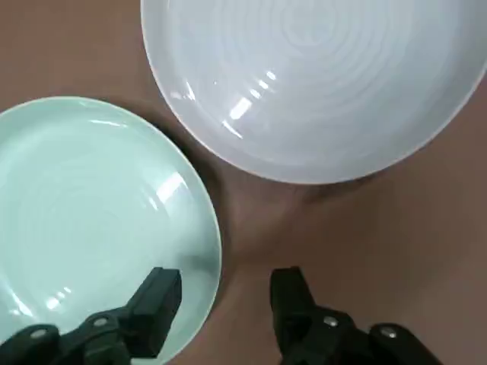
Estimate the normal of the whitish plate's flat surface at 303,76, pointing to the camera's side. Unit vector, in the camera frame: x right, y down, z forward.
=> (-0.12, 0.10, -0.99)
